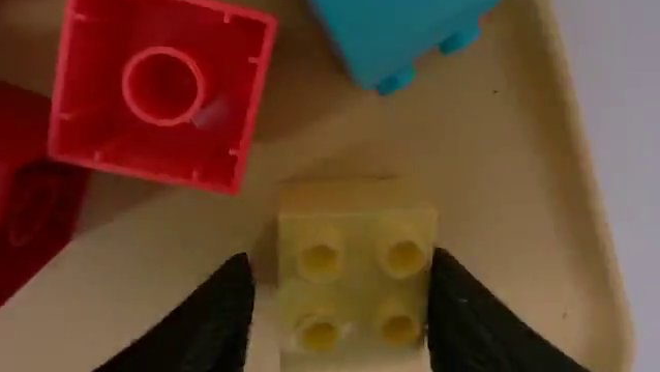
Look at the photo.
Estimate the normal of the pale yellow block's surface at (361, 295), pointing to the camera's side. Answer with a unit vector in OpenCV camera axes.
(0.05, 0.32, -0.94)
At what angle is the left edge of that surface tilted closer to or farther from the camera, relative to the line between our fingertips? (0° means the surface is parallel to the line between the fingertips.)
4 degrees closer.
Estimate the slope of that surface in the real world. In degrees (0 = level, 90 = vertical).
2 degrees.
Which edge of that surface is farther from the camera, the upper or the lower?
Lower.
